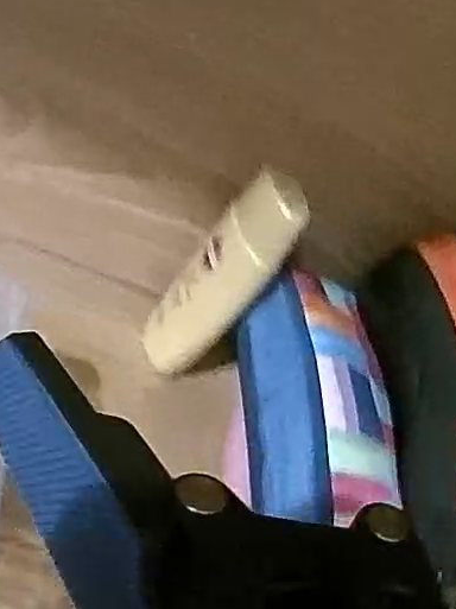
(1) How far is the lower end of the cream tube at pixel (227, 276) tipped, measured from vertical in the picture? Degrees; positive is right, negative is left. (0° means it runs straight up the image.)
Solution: -37
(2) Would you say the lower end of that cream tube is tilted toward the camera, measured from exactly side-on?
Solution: No.
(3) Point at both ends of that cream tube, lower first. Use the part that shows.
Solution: (153, 368) and (295, 179)
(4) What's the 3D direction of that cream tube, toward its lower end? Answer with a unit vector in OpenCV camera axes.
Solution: (-0.57, 0.66, 0.49)
